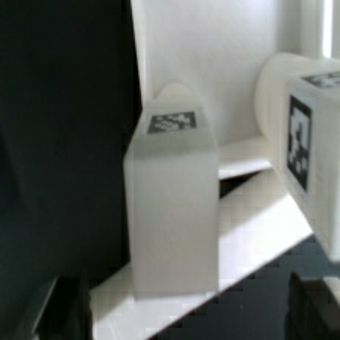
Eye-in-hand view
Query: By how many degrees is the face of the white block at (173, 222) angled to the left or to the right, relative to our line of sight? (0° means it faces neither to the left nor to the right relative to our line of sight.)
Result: 1 degree left
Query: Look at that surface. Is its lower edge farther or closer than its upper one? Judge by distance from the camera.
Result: farther
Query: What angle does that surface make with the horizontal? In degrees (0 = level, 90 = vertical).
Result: 2 degrees
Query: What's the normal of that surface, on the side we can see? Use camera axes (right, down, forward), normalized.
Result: [-0.03, 0.30, -0.95]
